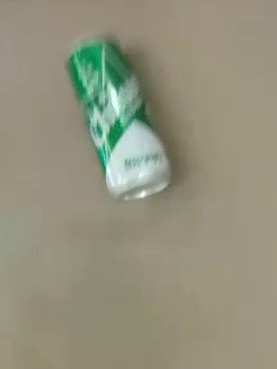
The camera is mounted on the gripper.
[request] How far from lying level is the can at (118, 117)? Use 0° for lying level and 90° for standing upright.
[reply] 1°.
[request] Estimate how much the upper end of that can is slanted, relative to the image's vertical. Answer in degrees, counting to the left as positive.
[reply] 20
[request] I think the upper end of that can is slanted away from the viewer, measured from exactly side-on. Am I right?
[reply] Yes.
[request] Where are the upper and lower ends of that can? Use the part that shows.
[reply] (88, 39) and (146, 196)
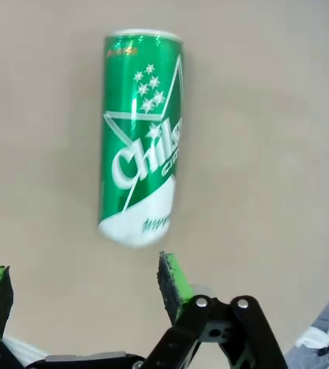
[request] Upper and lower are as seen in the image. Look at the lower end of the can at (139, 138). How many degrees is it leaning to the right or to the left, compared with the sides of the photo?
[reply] 1° left.
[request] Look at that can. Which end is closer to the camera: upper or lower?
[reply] Upper.
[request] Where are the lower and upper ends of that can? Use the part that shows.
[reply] (135, 246) and (137, 29)
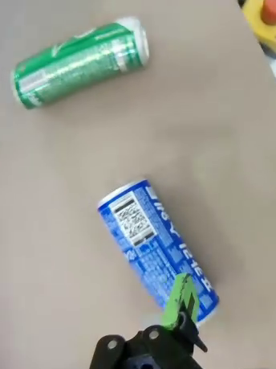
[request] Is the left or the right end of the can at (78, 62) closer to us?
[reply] Right.
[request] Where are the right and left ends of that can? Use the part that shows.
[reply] (147, 39) and (13, 93)
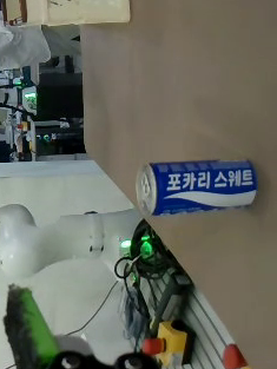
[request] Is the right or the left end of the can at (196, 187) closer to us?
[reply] Left.
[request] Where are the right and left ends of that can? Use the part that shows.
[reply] (256, 183) and (136, 191)
